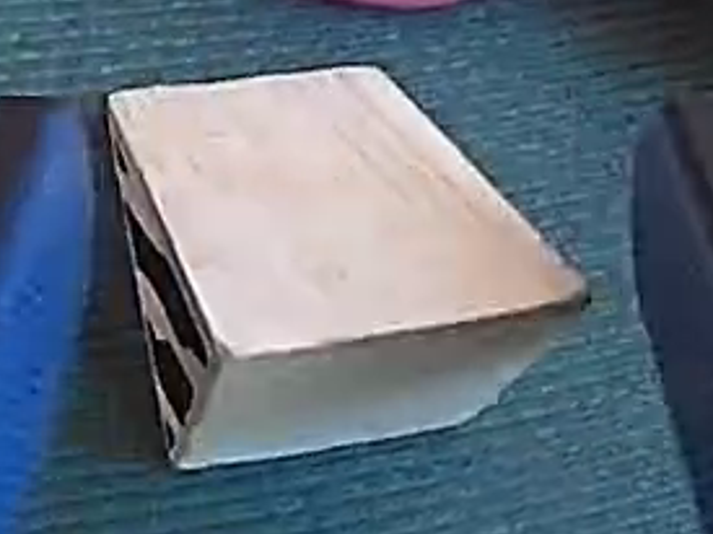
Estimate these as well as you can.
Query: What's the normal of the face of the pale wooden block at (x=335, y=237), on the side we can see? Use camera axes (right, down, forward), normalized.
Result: [0.11, -0.67, -0.73]
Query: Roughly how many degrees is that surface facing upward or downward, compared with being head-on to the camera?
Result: 43° upward
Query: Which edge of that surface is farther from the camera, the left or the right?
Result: The right edge
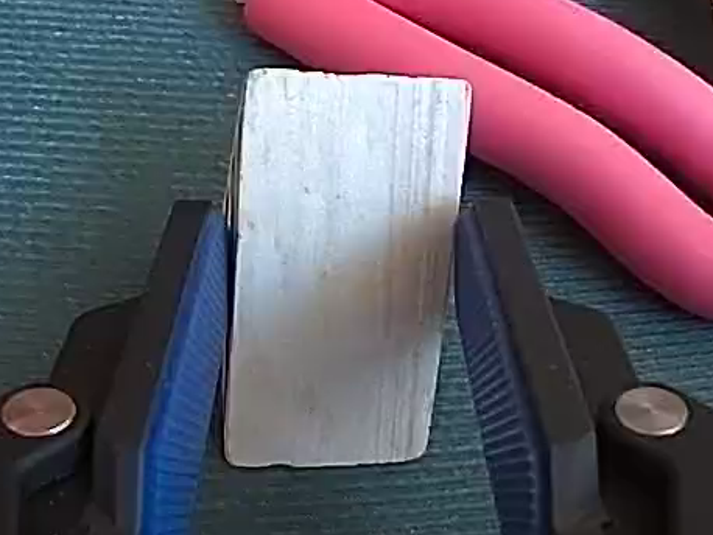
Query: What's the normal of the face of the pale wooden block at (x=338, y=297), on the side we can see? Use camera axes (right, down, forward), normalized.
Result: [0.15, 0.36, -0.92]
